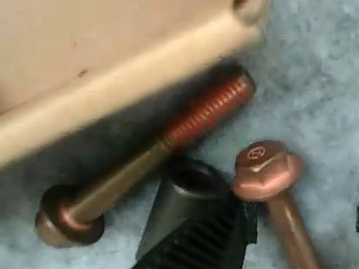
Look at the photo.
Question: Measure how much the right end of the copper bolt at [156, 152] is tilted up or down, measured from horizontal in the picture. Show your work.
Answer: Ends: right [251, 78]; left [43, 241]
Result: Up by 38 degrees.

